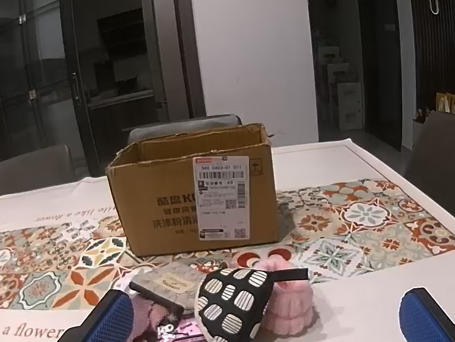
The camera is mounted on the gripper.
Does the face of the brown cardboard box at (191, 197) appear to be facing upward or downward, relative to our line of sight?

down

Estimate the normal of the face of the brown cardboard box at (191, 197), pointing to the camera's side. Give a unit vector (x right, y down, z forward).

(-0.04, 0.35, -0.93)

